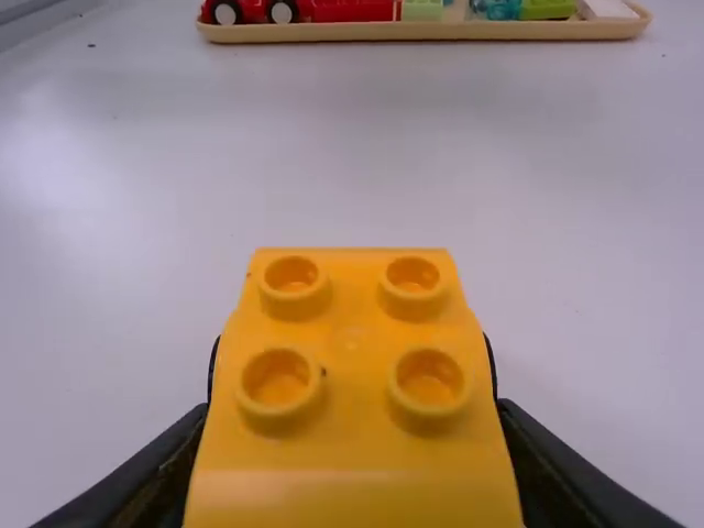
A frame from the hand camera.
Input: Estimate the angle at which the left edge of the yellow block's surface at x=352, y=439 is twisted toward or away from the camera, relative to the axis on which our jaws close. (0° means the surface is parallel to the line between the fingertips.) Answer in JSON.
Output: {"direction": "toward", "degrees": 5}
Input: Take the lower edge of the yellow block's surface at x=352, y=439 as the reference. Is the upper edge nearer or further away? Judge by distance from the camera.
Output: further away
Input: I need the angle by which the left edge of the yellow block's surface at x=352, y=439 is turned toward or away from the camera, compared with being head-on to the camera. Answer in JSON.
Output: {"direction": "toward", "degrees": 4}
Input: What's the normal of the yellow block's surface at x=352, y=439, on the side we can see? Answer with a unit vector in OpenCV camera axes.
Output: [0.06, -0.72, -0.69]
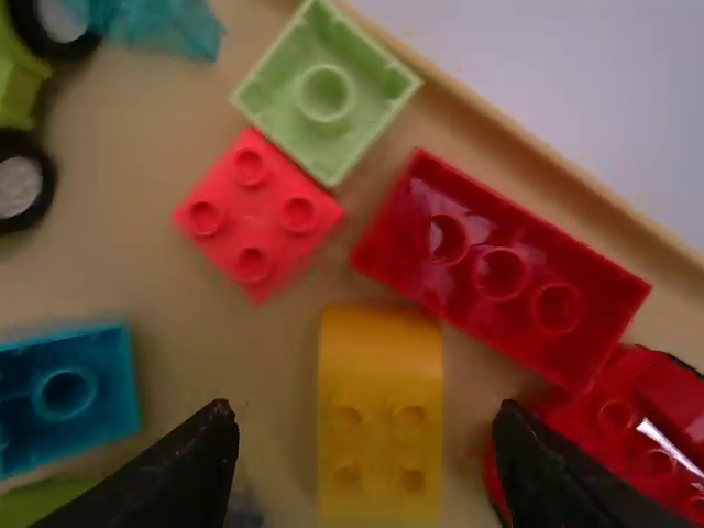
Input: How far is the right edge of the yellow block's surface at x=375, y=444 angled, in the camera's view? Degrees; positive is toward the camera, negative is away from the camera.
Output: 1
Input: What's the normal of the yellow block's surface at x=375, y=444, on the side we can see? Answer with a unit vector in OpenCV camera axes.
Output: [-0.07, 0.09, -0.99]
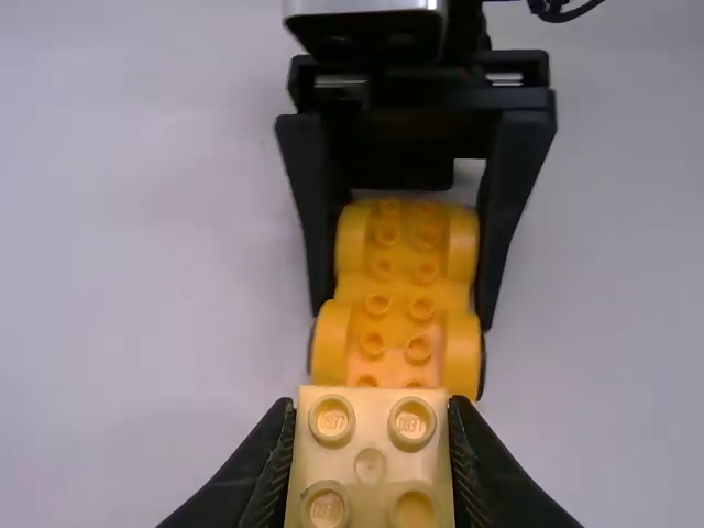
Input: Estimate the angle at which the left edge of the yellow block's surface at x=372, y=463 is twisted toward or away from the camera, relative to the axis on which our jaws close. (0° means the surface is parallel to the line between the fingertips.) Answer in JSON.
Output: {"direction": "away", "degrees": 1}
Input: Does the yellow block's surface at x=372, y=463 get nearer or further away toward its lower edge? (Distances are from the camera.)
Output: nearer
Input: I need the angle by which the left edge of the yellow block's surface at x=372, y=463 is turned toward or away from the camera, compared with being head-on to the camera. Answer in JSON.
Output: {"direction": "none", "degrees": 0}
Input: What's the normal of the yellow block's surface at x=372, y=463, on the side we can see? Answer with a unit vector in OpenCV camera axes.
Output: [-0.04, -0.55, -0.83]
